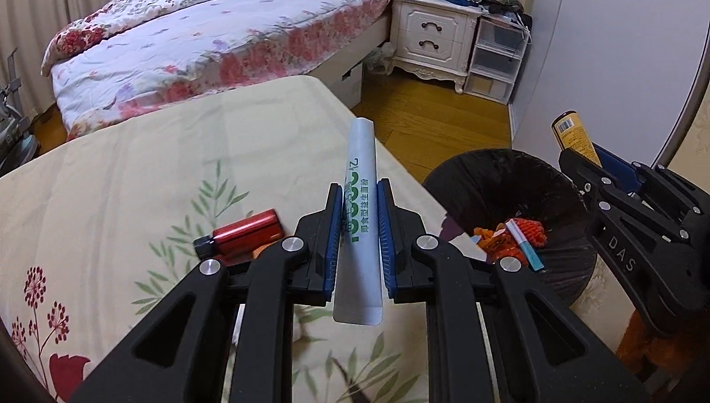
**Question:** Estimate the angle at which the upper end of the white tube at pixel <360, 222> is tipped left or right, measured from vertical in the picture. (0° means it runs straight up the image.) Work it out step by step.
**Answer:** Ends: upper <361, 118>; lower <359, 325>
Result: right by 1°

